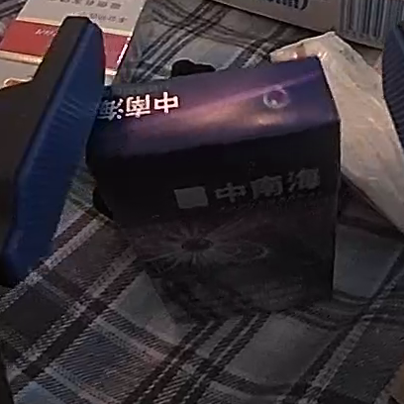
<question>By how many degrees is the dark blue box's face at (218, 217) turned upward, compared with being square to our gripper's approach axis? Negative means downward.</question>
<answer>-13</answer>
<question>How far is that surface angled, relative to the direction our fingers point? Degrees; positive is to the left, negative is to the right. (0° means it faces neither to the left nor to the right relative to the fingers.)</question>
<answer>-6</answer>
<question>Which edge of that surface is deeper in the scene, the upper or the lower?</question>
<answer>the lower edge</answer>
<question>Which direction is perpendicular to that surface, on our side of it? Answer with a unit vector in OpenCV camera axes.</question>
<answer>(0.06, 0.85, -0.52)</answer>
